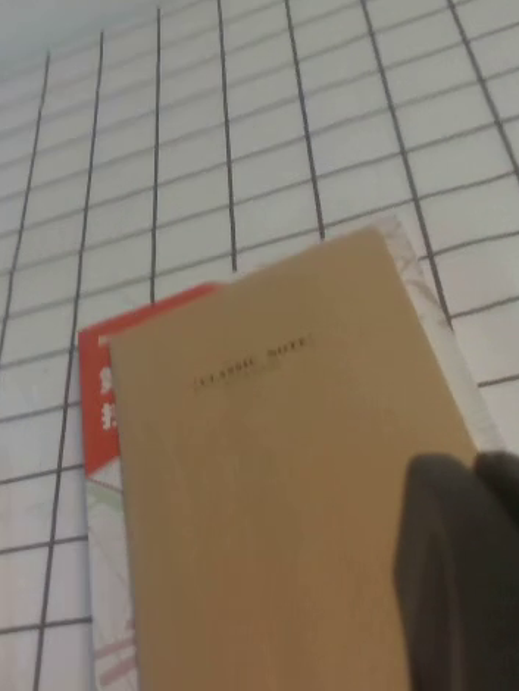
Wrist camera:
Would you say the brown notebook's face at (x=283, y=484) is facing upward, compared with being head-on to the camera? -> Yes.
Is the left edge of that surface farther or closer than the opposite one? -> Farther.
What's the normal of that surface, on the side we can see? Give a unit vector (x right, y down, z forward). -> [-0.34, -0.58, -0.74]
